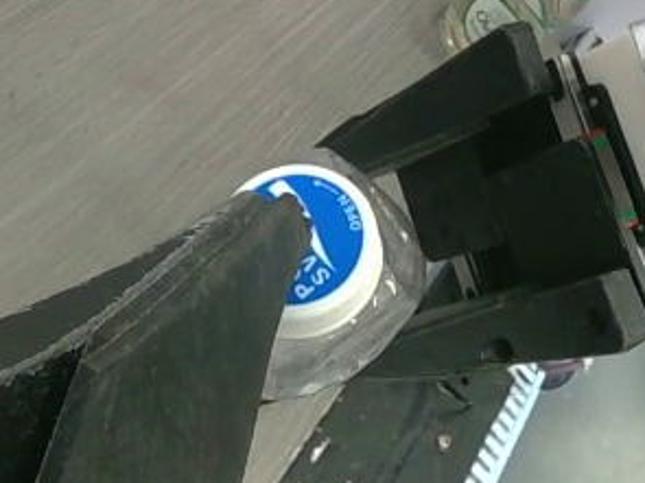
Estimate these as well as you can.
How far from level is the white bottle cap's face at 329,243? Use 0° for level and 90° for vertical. 32°.
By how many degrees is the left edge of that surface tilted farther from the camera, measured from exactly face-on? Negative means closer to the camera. -1
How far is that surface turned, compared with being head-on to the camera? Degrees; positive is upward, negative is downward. 13
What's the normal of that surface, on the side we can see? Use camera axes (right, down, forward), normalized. x=0.00, y=-0.23, z=-0.97
